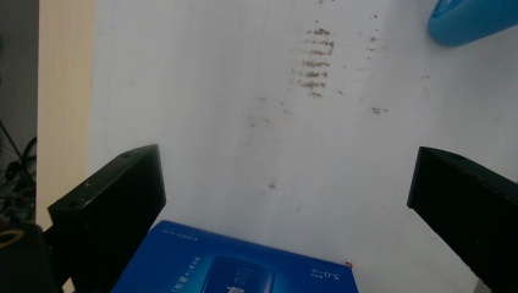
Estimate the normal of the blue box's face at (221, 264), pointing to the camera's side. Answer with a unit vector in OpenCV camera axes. [0.18, -0.96, -0.19]
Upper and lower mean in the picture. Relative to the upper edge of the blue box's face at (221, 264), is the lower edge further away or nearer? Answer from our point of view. Nearer
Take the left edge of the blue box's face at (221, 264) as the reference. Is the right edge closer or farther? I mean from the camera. Farther
